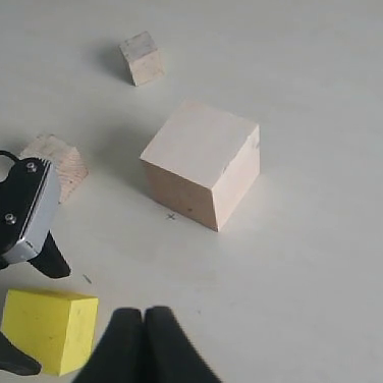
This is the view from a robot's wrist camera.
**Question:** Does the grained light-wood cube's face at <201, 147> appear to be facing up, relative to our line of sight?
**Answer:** yep

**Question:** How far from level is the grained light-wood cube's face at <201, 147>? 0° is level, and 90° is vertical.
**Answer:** 1°

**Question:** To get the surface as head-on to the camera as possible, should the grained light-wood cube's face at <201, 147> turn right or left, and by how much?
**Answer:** turn it right by 9°

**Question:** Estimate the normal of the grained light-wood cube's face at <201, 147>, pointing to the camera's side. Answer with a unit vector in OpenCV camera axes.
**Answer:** [-0.13, -0.54, -0.83]

